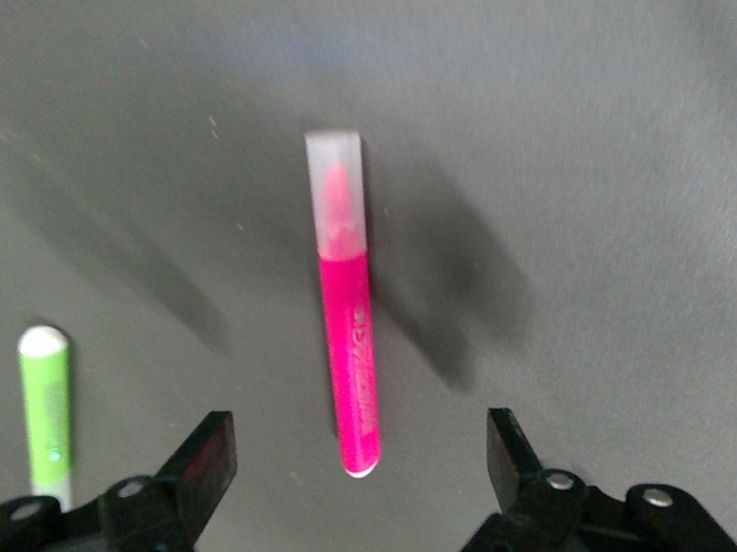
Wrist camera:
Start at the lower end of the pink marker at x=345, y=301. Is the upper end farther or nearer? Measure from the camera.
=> nearer
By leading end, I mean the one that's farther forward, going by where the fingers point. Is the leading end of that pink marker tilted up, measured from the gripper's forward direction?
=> no
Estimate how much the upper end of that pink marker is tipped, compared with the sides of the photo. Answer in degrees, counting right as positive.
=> -5
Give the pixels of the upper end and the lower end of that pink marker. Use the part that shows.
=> x=331, y=131 and x=359, y=477
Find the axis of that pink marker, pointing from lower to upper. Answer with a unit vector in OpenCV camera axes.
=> (-0.05, -0.90, -0.43)
